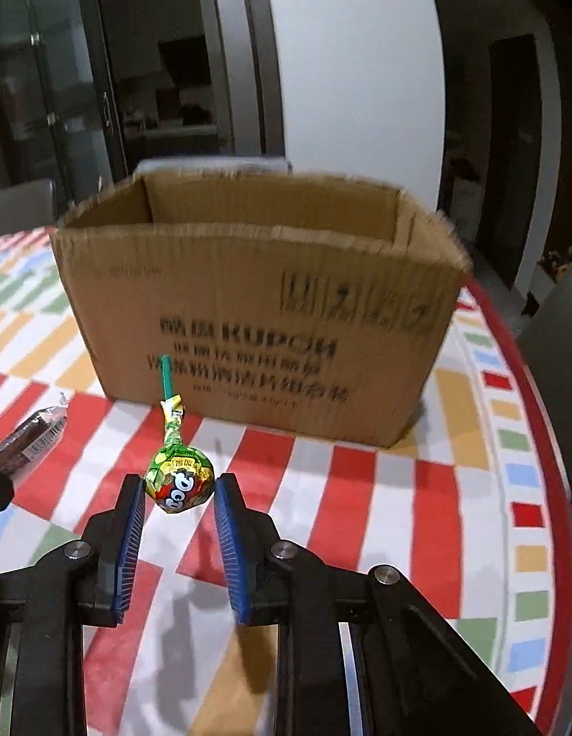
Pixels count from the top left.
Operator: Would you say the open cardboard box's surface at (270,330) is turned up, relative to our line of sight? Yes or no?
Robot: No
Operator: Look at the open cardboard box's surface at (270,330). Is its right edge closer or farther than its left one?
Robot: Closer
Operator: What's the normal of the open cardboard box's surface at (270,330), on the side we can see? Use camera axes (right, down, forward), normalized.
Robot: [-0.13, 0.69, -0.71]
